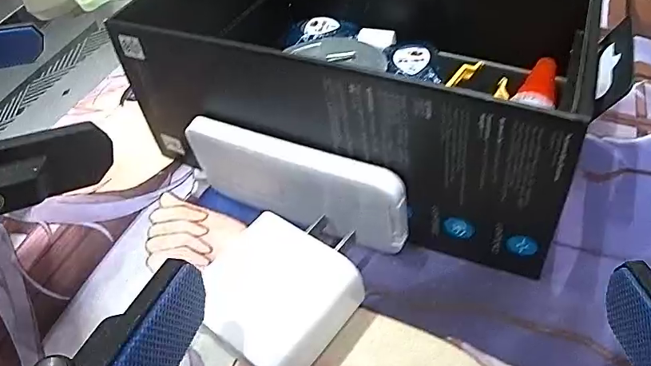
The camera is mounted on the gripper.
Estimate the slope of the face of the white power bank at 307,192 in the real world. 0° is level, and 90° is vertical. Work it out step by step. Normal (right, down, forward): [-0.46, 0.69, -0.55]
Up: [-0.15, -0.66, -0.74]
Result: 89°.
